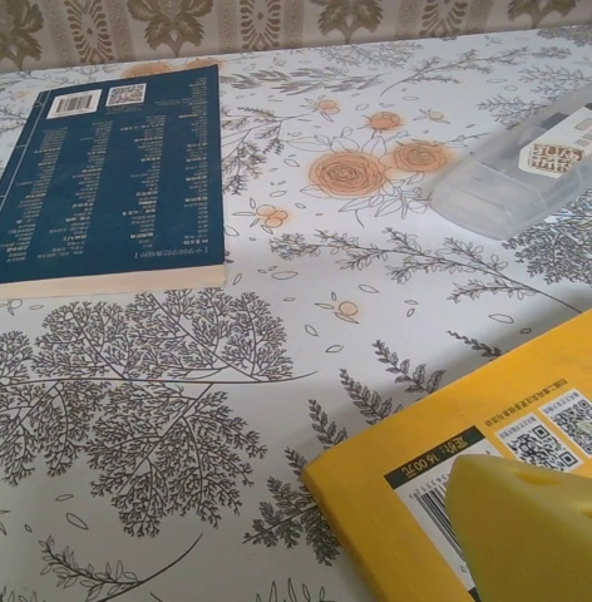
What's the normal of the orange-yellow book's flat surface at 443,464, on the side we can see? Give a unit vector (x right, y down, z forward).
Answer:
[0.01, -0.63, -0.78]
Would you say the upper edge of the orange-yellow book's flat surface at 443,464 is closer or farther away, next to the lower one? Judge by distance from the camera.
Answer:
Farther away
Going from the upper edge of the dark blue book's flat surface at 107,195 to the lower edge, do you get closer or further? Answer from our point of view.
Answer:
Closer
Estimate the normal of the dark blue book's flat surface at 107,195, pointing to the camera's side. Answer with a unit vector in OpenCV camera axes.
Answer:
[0.02, -0.63, -0.77]
